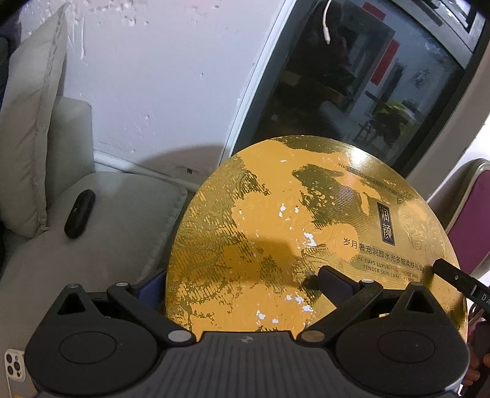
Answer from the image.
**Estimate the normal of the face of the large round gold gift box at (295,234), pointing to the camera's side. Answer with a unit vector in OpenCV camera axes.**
(0.25, -0.59, -0.77)

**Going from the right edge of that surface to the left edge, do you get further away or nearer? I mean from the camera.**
nearer

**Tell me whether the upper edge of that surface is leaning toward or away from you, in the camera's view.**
away

